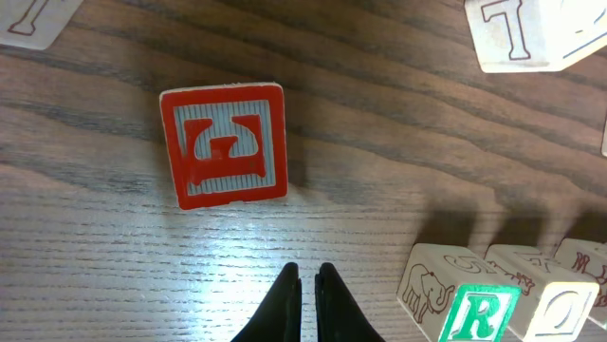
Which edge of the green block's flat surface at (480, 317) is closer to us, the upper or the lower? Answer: upper
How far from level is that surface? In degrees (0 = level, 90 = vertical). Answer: 1°
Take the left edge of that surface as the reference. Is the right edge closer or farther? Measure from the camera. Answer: farther
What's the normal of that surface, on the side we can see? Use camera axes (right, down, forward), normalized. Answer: [0.21, 0.26, -0.94]
